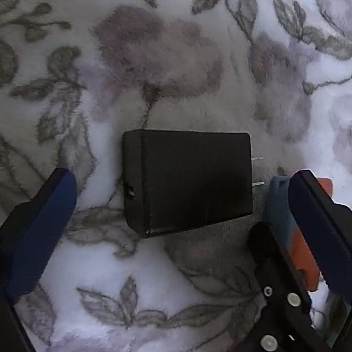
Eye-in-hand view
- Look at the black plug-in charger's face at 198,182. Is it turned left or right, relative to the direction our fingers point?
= right
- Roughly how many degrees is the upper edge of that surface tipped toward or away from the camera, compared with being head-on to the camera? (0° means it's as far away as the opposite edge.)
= 5 degrees toward the camera
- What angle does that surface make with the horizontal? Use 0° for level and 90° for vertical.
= 1 degree
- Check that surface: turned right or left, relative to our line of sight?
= right
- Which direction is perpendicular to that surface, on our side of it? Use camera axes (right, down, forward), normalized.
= x=0.36, y=0.07, z=-0.93
